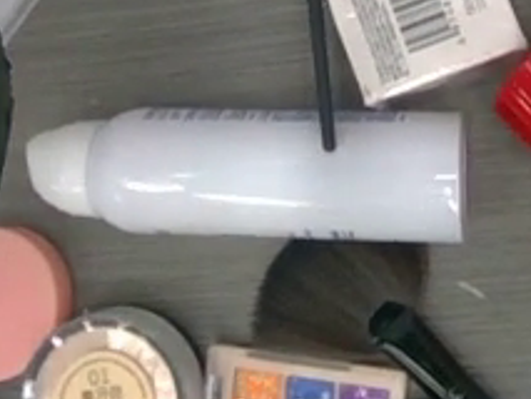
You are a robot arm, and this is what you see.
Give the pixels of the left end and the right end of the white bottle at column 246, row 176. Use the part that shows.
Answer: column 25, row 161 and column 464, row 190
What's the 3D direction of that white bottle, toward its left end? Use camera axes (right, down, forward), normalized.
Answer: [-0.97, -0.07, 0.25]
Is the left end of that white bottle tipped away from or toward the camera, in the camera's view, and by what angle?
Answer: 16° away from the camera.
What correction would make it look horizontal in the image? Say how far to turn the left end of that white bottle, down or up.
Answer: Turn it 4° down.
